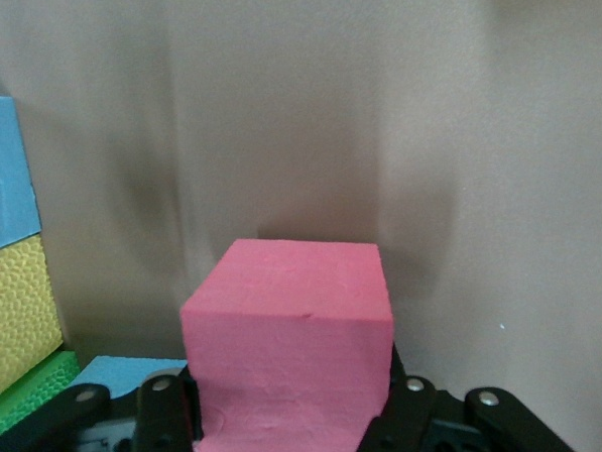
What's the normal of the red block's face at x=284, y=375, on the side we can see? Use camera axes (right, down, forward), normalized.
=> x=-0.13, y=0.32, z=-0.94
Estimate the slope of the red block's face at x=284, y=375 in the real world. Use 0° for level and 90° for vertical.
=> 2°
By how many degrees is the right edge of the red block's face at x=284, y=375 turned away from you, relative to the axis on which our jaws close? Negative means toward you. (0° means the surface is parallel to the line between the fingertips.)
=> -4
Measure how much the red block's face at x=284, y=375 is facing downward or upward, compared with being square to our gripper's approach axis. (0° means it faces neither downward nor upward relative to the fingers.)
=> 12° down
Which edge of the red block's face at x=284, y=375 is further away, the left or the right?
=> left
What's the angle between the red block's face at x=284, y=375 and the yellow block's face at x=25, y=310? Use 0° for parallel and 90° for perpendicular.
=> 88°
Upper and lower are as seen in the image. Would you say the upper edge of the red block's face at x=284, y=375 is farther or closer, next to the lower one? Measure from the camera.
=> closer
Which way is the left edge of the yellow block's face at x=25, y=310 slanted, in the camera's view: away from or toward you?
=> toward
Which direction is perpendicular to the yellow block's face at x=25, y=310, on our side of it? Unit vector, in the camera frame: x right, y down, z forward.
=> x=0.98, y=0.06, z=-0.16
